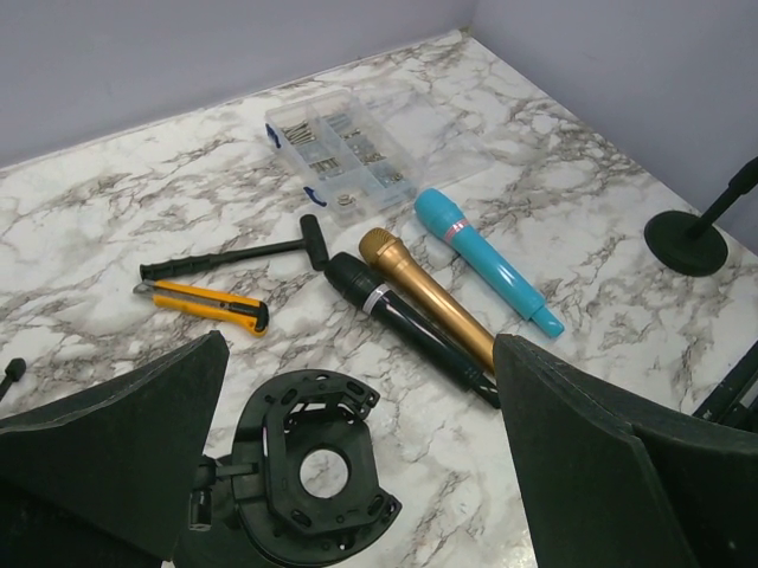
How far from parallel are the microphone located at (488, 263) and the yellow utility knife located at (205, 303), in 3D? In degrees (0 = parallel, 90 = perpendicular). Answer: 38 degrees
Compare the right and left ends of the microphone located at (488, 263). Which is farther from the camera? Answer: left
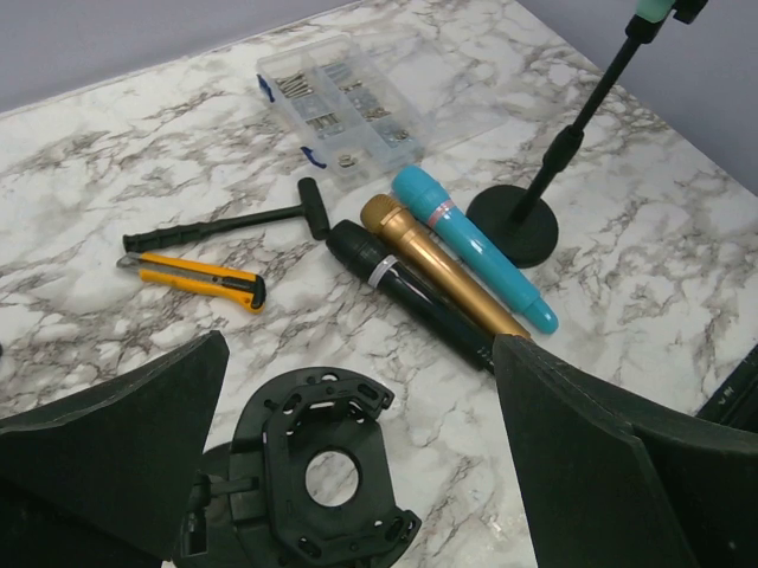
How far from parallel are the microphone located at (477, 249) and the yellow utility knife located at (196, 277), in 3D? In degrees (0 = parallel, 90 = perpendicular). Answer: 36 degrees
